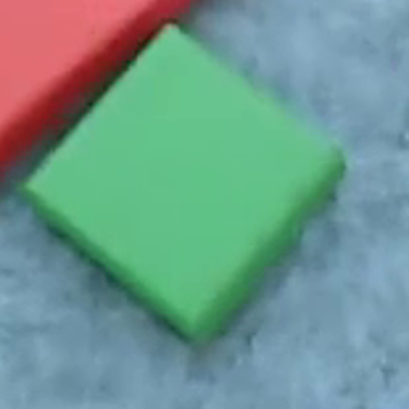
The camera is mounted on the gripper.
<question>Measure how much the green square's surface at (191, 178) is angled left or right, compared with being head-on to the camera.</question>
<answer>14° left</answer>
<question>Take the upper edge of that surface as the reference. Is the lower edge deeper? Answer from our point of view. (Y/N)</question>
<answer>N</answer>
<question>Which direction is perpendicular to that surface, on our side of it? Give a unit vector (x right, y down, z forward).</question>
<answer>[-0.21, -0.31, -0.93]</answer>
